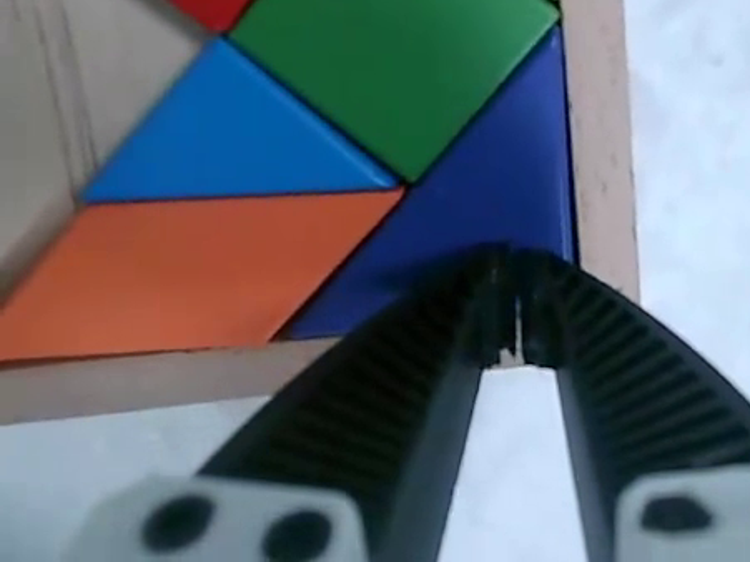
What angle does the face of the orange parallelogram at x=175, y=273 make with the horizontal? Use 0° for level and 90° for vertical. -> 7°
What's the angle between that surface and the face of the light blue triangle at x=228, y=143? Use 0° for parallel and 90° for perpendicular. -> 2°
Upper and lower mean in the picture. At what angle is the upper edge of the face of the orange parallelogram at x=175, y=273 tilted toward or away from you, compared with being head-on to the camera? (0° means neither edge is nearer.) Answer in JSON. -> {"direction": "toward", "degrees": 28}
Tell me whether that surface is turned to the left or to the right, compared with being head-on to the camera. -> left
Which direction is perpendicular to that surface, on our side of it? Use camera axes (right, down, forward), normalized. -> x=-0.09, y=0.46, z=-0.88
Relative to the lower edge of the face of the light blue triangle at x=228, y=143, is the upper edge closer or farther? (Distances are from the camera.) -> closer
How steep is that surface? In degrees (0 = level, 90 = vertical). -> 5°
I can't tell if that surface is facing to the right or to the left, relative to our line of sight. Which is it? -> left
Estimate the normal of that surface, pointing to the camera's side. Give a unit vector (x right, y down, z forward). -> x=-0.13, y=0.45, z=-0.88
